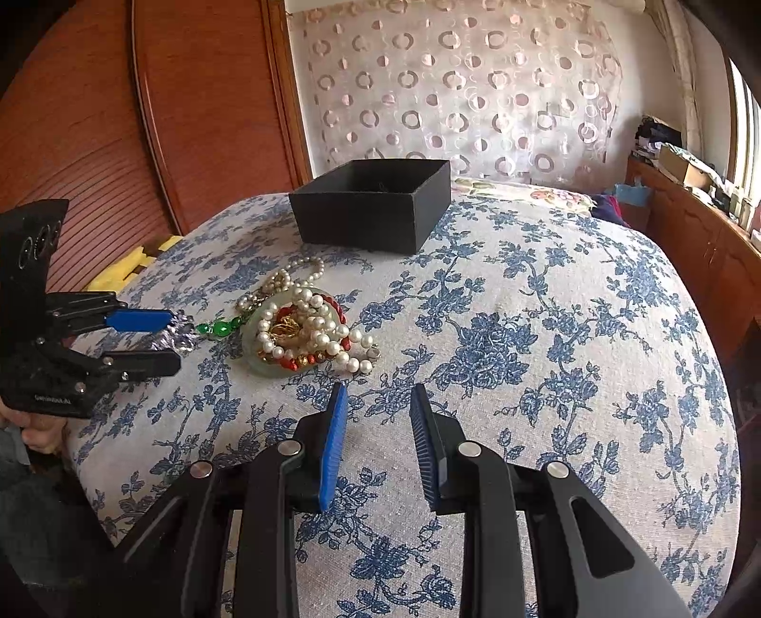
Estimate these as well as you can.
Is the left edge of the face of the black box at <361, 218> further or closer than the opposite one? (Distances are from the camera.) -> further
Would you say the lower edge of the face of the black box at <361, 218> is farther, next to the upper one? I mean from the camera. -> yes
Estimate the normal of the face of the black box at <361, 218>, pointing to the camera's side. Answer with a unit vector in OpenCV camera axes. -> [-0.42, 0.64, -0.64]
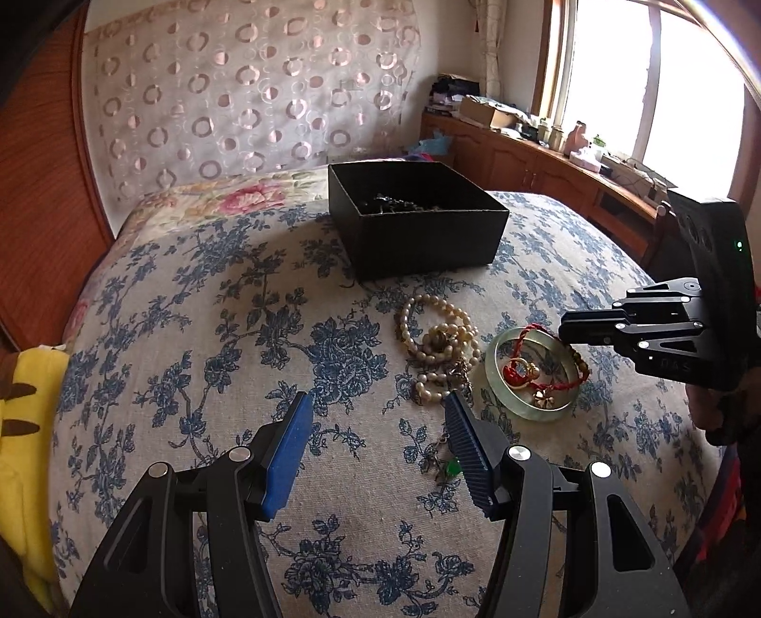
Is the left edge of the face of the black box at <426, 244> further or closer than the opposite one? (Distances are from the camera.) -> closer
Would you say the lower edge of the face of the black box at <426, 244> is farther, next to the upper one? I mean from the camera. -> yes
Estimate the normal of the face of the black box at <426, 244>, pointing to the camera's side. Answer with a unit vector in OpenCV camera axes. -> [0.31, 0.69, -0.65]
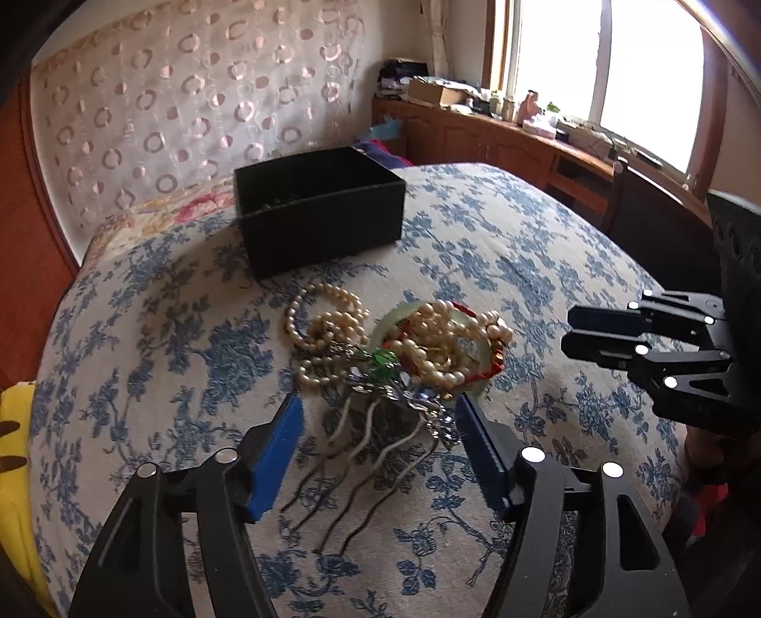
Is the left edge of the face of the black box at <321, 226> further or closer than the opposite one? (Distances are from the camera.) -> closer
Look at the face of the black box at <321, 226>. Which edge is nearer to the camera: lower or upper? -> upper
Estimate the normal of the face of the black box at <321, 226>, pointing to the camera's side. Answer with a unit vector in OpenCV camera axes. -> [0.43, 0.67, -0.60]
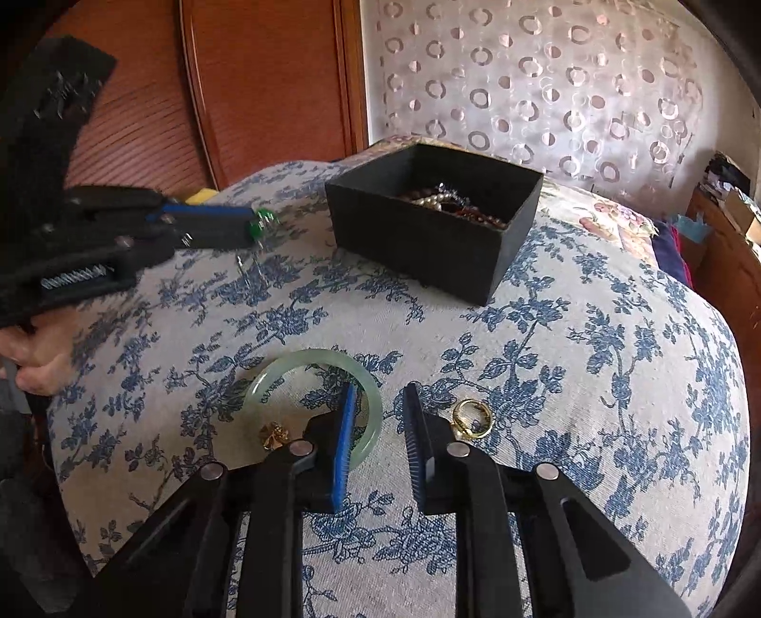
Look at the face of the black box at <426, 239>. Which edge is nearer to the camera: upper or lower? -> upper
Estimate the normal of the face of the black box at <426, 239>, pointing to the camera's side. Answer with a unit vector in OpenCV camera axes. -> [-0.60, 0.61, -0.52]
